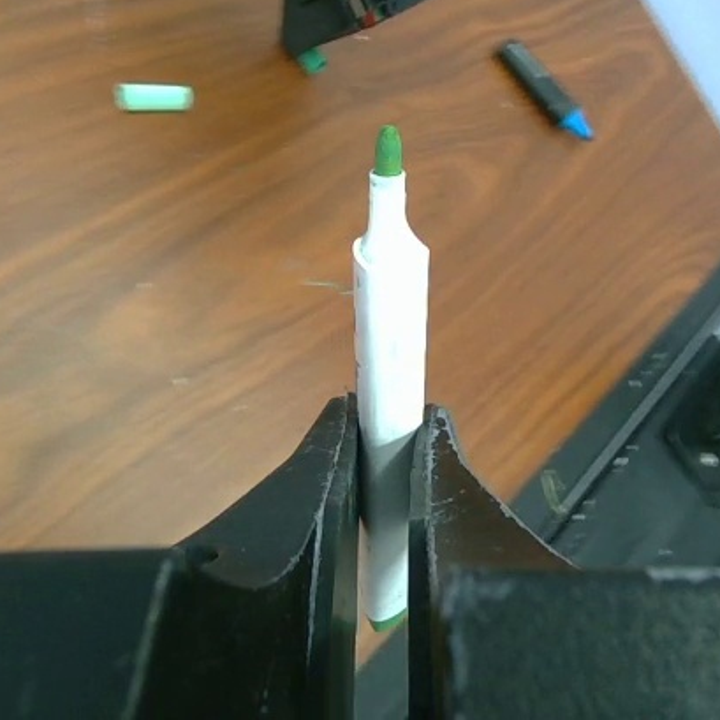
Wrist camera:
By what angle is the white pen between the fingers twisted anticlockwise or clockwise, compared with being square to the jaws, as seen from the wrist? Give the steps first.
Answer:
Ends: upper (393,127); lower (384,627)
Axis, lower to upper (right, down, forward): x=-0.01, y=-0.86, z=-0.50
Fingers: x=0.06, y=-0.80, z=0.60
Result: Clockwise by 2°
